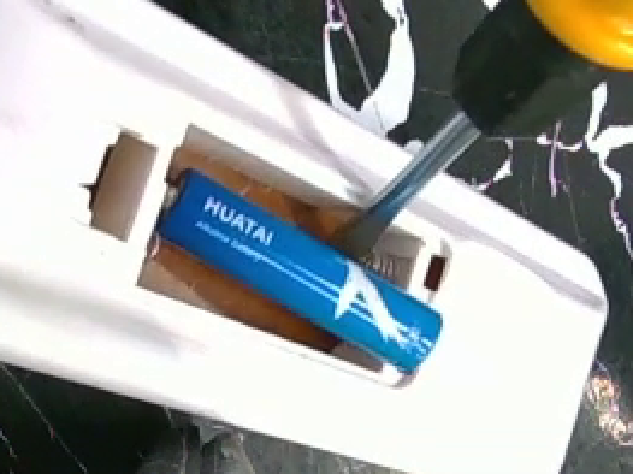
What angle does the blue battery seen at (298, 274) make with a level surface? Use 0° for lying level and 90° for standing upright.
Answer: 14°
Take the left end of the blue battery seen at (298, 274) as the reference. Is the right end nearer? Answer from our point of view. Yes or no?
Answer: no
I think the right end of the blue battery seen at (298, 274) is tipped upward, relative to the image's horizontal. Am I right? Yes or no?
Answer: no
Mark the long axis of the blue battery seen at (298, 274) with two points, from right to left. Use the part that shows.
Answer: (431, 348) and (168, 200)
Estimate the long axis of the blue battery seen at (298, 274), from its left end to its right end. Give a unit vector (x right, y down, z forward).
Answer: x=0.78, y=0.46, z=0.41
